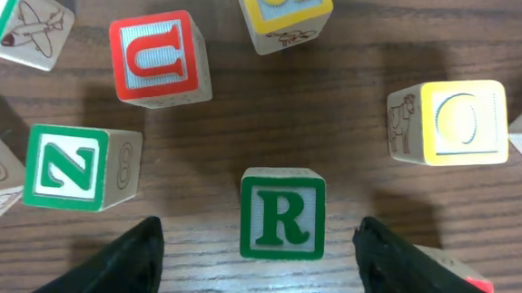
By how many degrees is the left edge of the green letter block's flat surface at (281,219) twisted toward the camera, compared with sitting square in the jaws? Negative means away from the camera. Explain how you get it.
Normal (right, down, forward): (-0.01, 0.03, -1.00)
Line between the fingertips: (1.00, 0.01, 0.01)
Result: -2

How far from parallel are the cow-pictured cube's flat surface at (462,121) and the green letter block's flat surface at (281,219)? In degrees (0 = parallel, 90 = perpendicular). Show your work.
Normal (right, down, forward): (-0.02, 0.04, -1.00)
Other normal: (-0.01, 0.03, -1.00)
Result: 0°

